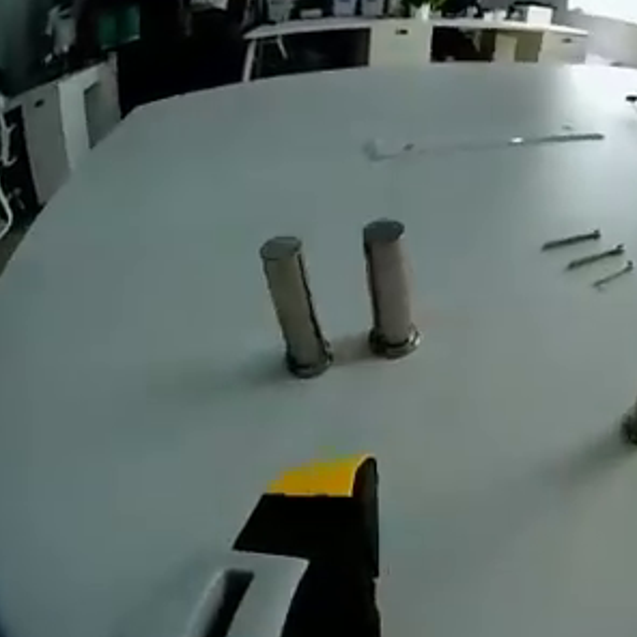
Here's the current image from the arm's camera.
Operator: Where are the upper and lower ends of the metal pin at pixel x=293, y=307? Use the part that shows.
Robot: x=276, y=237 and x=315, y=375
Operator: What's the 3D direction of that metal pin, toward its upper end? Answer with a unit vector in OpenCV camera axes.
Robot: x=-0.21, y=-0.77, z=-0.61
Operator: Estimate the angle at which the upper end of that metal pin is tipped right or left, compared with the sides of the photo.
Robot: 16 degrees left
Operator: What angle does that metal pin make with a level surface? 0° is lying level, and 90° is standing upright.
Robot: 89 degrees
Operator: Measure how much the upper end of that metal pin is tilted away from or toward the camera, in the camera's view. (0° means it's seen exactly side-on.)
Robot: 36 degrees toward
